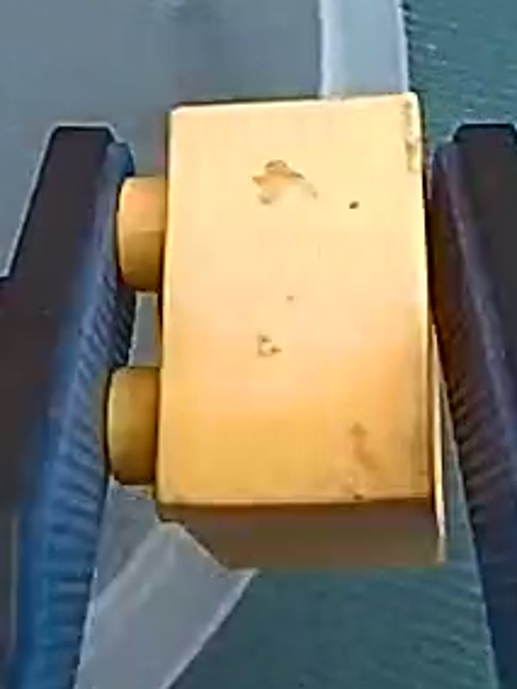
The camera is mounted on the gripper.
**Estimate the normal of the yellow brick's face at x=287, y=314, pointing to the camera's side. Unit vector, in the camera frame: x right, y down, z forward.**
[-0.10, -0.38, -0.92]

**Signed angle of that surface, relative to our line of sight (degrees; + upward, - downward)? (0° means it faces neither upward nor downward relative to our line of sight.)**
24

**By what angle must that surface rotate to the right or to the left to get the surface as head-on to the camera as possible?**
Turn it right by 6 degrees.

